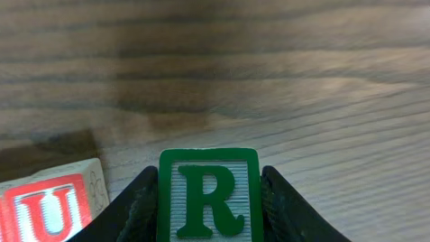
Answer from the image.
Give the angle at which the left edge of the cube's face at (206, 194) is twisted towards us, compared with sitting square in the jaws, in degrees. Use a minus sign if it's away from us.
0

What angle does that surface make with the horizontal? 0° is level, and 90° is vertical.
24°

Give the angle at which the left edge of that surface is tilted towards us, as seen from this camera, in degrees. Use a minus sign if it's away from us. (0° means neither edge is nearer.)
1

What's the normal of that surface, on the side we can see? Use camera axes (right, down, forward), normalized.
(0.04, -0.33, -0.94)

